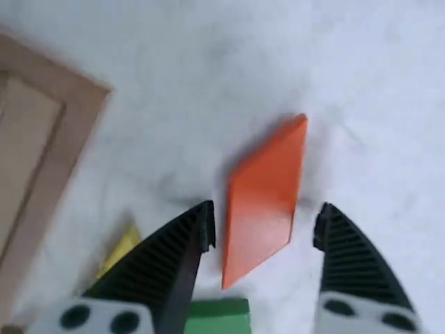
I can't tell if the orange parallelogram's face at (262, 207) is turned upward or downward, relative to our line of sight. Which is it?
downward
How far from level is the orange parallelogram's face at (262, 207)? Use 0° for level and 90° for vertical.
7 degrees
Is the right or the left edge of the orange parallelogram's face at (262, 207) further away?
the right edge
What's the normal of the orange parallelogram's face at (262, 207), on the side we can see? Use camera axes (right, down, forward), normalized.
x=0.10, y=0.36, z=-0.93
